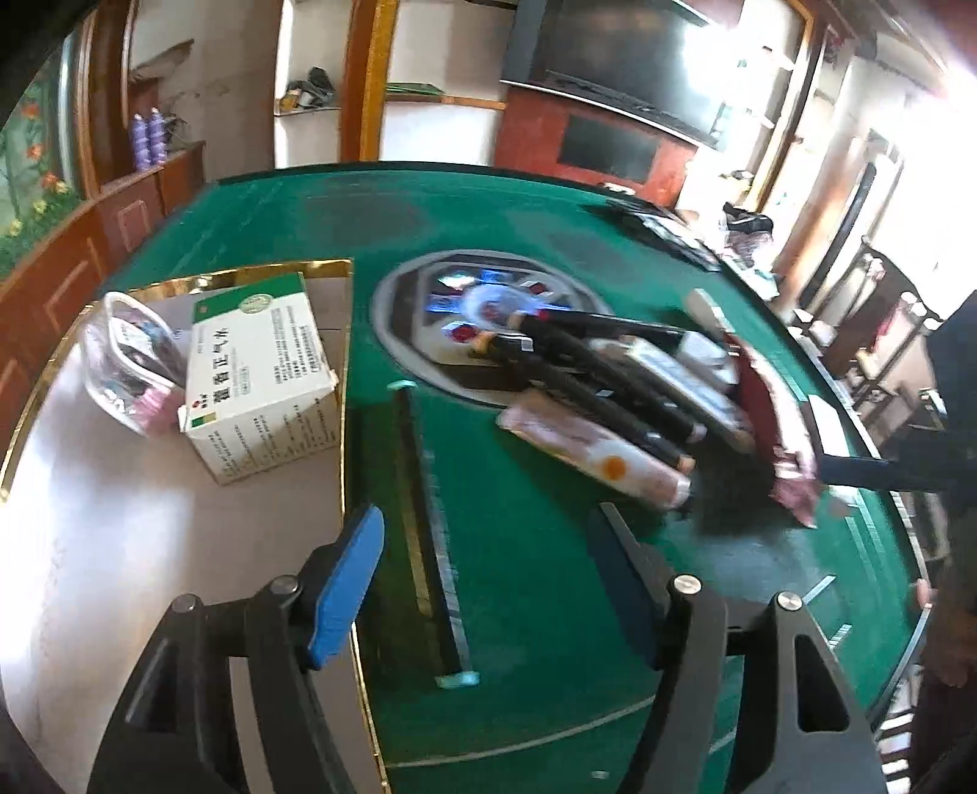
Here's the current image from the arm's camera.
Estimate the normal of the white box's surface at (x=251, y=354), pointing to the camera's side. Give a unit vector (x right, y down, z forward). (0.17, -0.66, -0.74)
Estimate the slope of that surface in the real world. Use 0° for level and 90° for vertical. 0 degrees
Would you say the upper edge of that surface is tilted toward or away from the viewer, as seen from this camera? away
